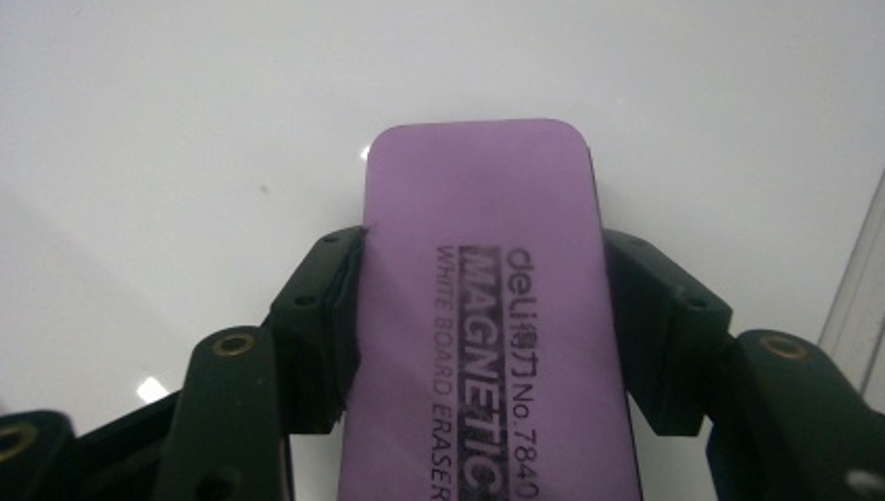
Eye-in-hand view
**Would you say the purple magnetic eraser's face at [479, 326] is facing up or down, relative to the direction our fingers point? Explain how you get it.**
Normal (right, down, forward): (-0.12, -0.44, -0.89)
Fingers: (-0.01, -0.29, 0.96)
Result: up

